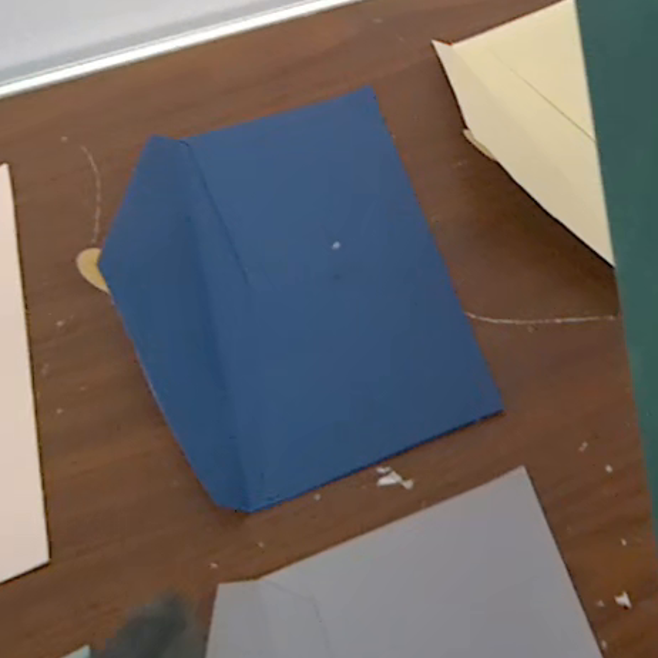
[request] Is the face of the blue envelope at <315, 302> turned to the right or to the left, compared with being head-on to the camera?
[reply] To the left.
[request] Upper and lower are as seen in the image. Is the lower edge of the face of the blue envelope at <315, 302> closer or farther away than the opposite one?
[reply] Closer.
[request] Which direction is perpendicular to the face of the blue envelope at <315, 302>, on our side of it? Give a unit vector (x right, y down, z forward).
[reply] [-0.14, -0.57, -0.81]
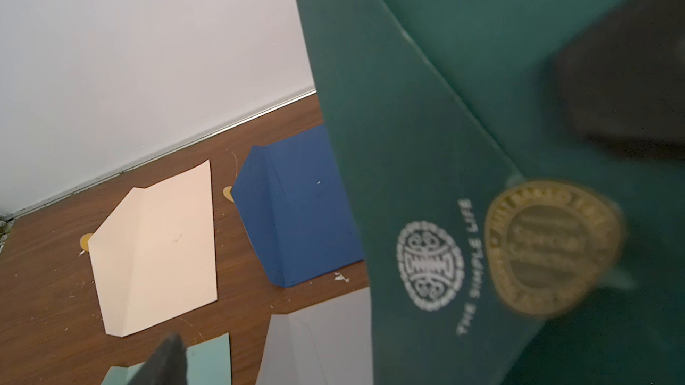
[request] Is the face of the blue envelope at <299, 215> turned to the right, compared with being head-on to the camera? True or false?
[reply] False.
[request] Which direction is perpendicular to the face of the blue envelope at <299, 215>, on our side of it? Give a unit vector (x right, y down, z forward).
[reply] [-0.20, -0.62, -0.76]
